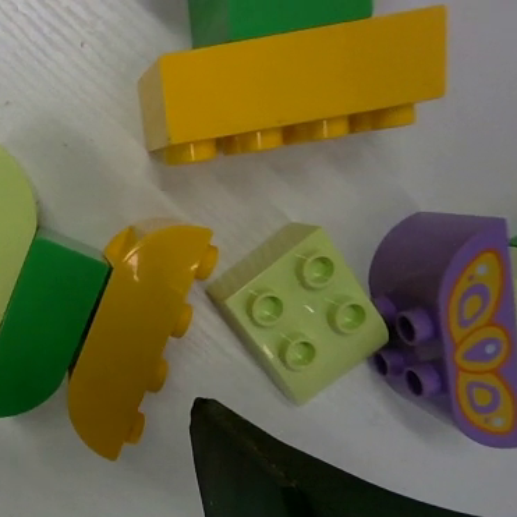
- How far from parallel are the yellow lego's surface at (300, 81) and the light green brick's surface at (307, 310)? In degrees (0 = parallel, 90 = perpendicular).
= 1 degree.
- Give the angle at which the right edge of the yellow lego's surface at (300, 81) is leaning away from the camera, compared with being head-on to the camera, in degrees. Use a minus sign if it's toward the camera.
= 23
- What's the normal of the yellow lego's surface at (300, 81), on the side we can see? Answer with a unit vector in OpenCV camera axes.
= [0.34, 0.15, -0.93]
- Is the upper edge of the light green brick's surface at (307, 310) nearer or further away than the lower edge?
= Nearer.
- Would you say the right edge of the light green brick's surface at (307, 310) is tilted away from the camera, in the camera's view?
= Yep.
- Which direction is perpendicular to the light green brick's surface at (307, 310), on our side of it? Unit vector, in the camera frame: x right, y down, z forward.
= [0.35, 0.13, -0.93]
